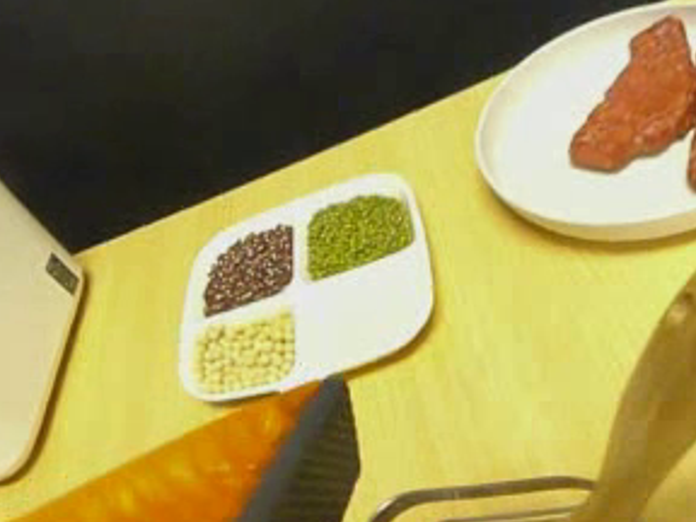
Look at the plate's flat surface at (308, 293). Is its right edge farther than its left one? nope
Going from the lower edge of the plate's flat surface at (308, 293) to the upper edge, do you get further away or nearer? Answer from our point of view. further away
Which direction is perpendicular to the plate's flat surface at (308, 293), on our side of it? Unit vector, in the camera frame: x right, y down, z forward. [-0.45, -0.63, -0.64]
